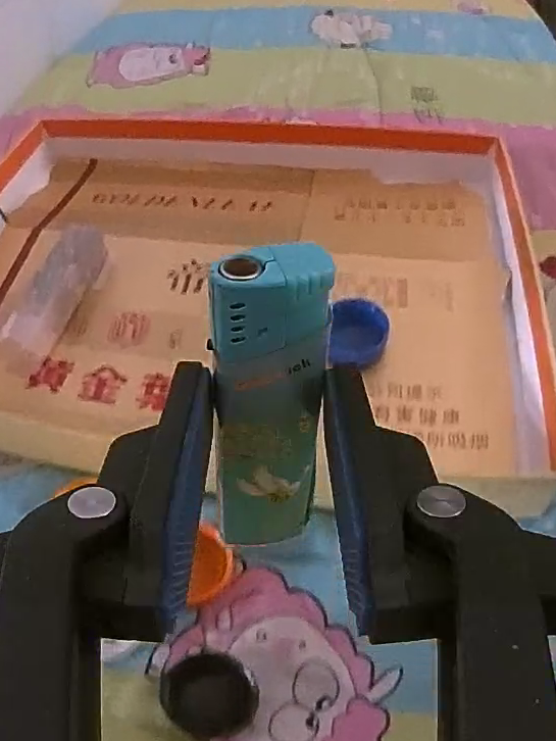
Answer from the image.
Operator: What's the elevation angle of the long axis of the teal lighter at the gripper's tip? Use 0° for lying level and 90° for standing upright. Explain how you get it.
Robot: Ends: upper <269, 241>; lower <266, 545>
Axis, lower to upper (right, down, forward): (0.02, -0.82, -0.57)
Up: (-0.03, -0.63, -0.77)
Result: 74 deg
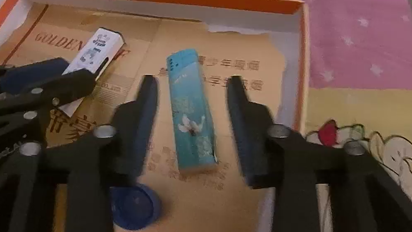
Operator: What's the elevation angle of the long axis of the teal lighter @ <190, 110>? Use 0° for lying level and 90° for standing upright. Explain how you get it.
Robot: Ends: lower <197, 171>; upper <183, 49>
Axis, upper to lower (right, down, forward): (0.14, 0.92, -0.35)
Up: (-0.13, -0.31, -0.94)
Result: 2 deg
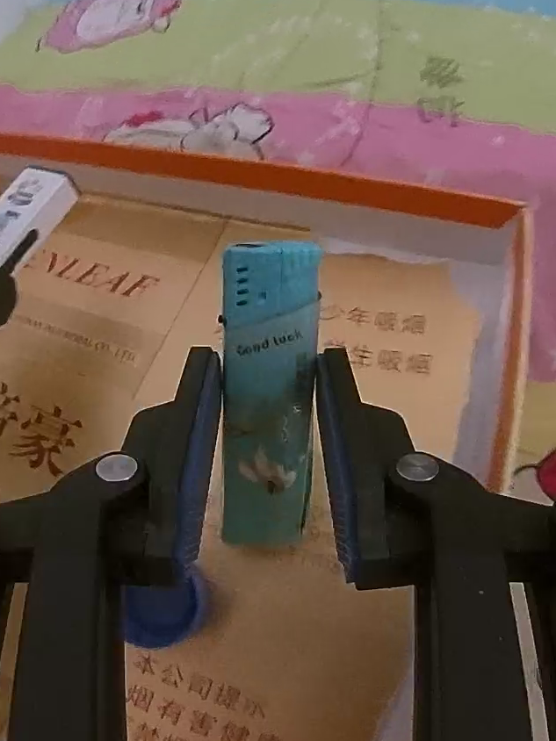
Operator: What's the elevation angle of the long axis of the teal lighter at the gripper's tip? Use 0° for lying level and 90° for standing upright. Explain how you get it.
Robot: Ends: upper <272, 241>; lower <264, 545>
Axis, lower to upper (right, down, forward): (0.03, -0.92, -0.38)
Up: (-0.11, -0.43, -0.90)
Result: 47 deg
